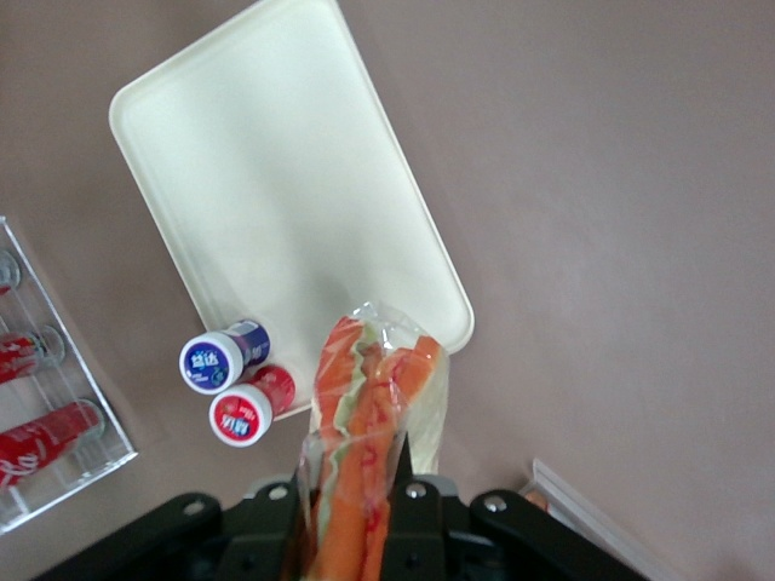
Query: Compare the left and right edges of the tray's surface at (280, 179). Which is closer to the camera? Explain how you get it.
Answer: Normal (right, down, forward): (-0.18, 0.14, -0.97)
Result: the right edge
